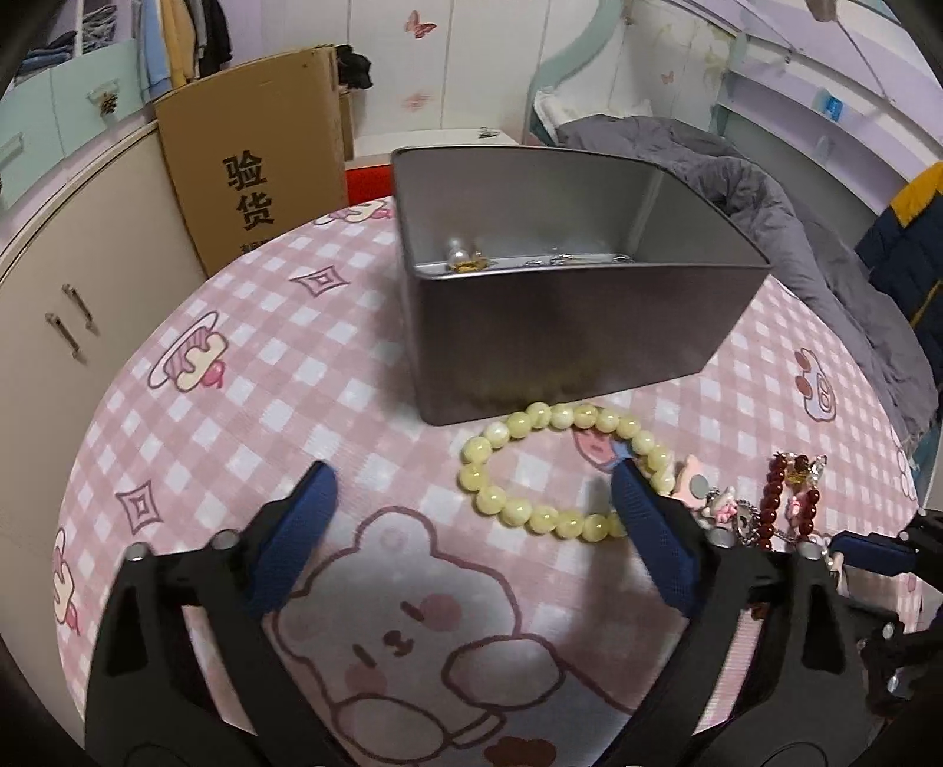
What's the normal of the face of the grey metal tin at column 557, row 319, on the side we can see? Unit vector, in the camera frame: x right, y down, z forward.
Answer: [0.22, 0.80, -0.55]
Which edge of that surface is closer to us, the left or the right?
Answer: The left edge.
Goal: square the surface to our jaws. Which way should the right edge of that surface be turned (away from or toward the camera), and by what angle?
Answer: Turn it toward the camera by 13°.
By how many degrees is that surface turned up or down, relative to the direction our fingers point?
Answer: Down by 37°.
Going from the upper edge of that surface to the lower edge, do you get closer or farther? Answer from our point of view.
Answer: Farther.
